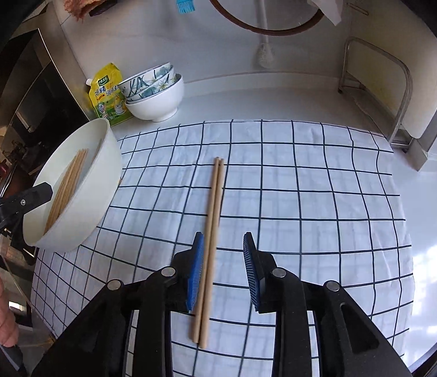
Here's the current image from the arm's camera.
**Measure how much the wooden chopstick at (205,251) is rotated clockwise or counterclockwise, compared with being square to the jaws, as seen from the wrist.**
clockwise by 7 degrees

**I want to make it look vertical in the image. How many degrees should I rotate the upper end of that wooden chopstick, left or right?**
turn it left by 7 degrees

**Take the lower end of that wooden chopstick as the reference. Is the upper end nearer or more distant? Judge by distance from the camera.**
more distant

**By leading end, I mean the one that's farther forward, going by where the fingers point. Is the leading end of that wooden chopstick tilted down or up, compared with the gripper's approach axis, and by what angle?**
up by 46 degrees

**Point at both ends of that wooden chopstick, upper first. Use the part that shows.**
(217,157) and (196,343)

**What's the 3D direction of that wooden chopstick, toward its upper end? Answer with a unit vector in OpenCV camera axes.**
[0.10, -0.85, 0.52]

